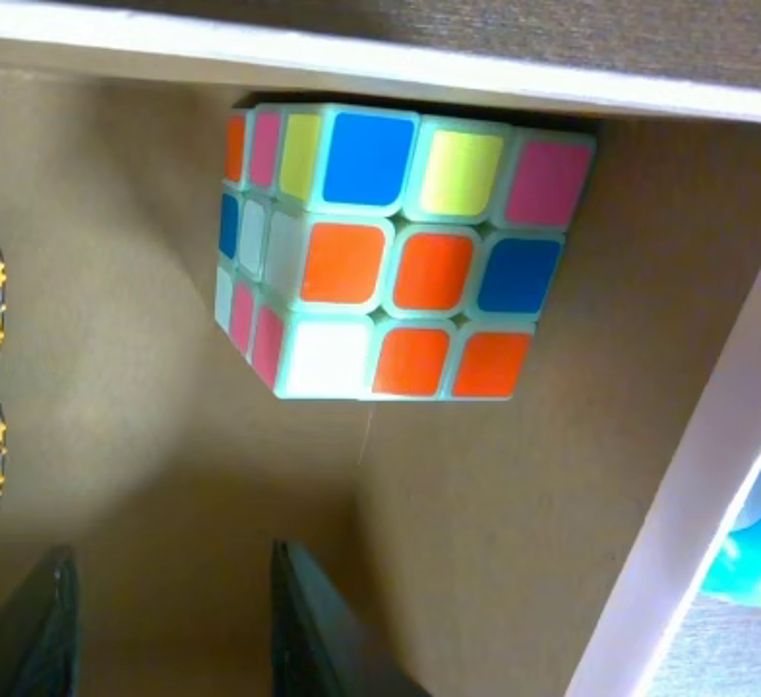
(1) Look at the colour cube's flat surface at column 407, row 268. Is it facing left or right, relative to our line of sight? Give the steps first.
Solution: Normal (right, down, forward): x=0.43, y=0.38, z=-0.82
Result: right
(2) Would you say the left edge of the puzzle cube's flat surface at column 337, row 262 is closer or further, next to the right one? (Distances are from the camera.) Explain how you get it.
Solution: Normal (right, down, forward): x=0.43, y=0.37, z=-0.82
Result: closer
